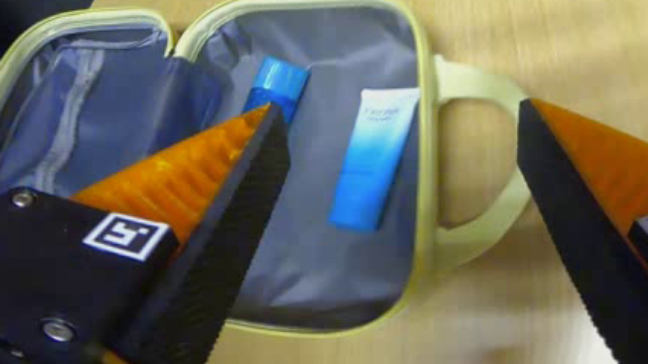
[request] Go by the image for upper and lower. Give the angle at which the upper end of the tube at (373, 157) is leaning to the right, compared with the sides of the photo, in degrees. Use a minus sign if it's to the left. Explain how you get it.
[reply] Ends: upper (395, 83); lower (350, 229)
Result: 17
